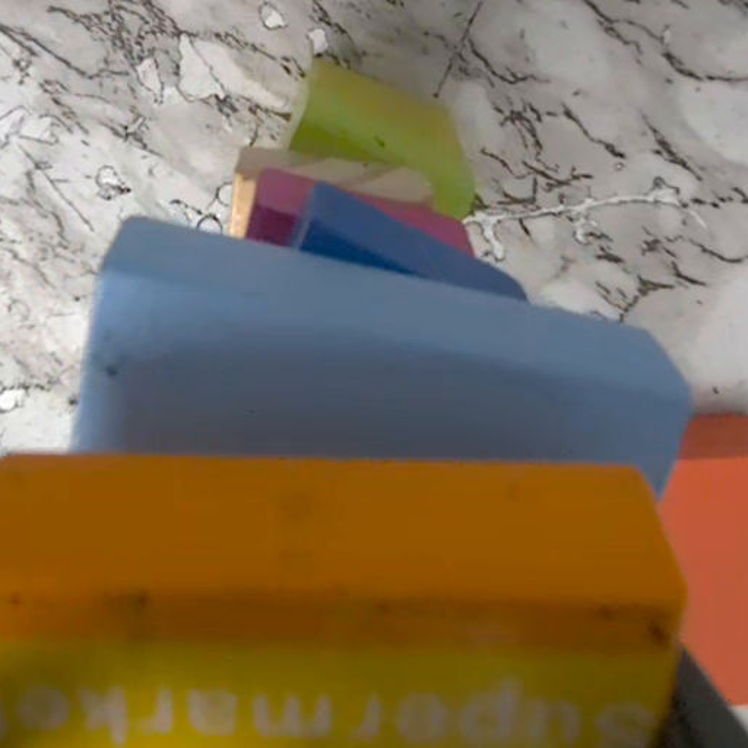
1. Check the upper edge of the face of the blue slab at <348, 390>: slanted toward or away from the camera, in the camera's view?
toward the camera
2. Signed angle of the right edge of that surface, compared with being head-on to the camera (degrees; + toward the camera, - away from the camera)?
-1
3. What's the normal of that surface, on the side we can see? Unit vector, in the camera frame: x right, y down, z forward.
x=0.04, y=0.44, z=-0.90
